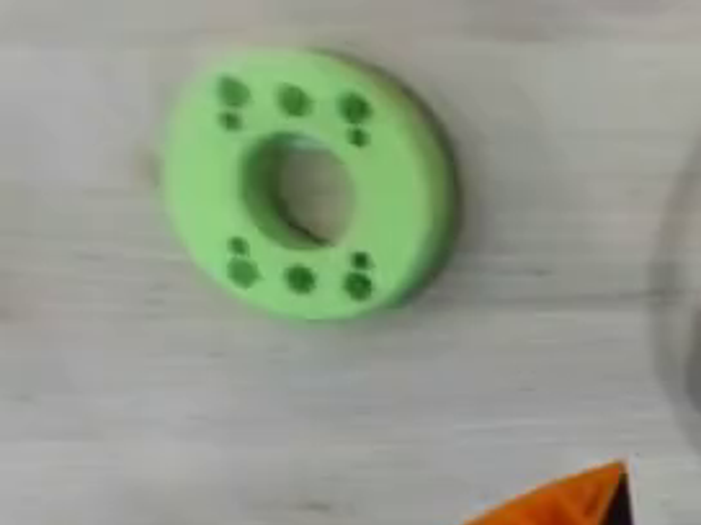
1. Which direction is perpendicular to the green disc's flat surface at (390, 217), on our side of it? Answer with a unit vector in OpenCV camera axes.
[-0.45, 0.14, -0.88]
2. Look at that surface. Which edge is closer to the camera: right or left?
Right.
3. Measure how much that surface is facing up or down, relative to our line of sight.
6 degrees down.
